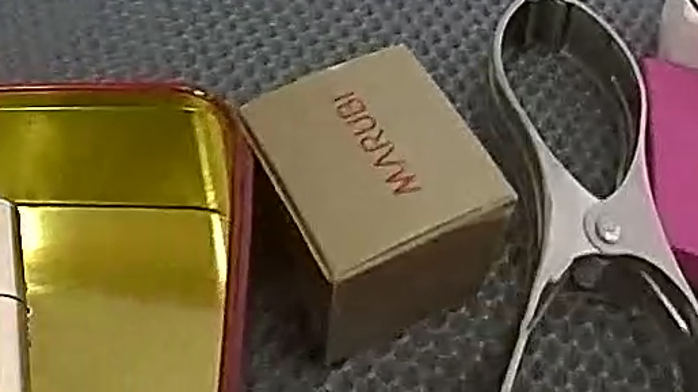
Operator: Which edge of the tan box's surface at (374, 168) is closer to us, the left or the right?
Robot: left
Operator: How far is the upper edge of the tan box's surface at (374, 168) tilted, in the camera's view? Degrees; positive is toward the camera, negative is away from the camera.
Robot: -35
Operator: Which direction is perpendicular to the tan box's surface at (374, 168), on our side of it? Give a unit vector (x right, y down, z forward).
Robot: (0.09, -0.54, -0.84)
